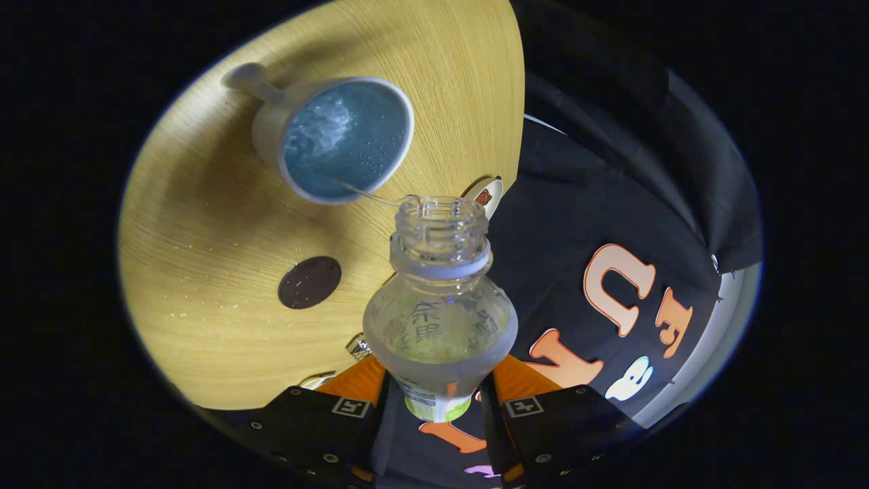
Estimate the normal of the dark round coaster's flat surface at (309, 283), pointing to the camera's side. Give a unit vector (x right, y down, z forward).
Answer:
(0.72, 0.60, -0.35)
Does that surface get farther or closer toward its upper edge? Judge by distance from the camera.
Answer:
closer
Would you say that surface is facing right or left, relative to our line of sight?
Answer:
right
